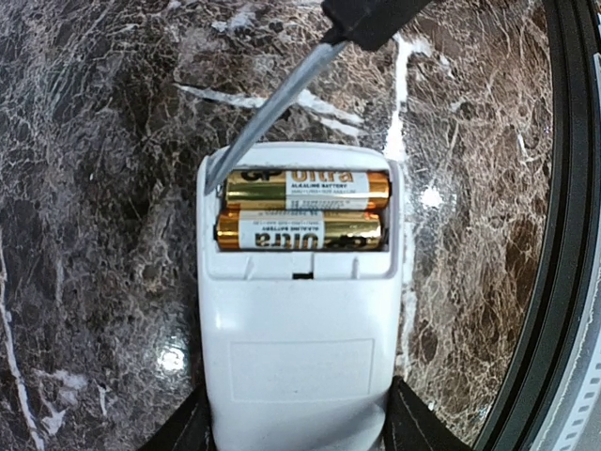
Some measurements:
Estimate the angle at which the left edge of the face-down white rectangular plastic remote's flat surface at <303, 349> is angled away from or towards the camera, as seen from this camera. Towards by 7 degrees
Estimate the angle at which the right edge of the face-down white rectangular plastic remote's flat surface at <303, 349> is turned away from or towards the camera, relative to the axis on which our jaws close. Away by 5 degrees
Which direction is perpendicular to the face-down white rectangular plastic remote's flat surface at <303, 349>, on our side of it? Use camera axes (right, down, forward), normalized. x=0.10, y=0.02, z=-0.99
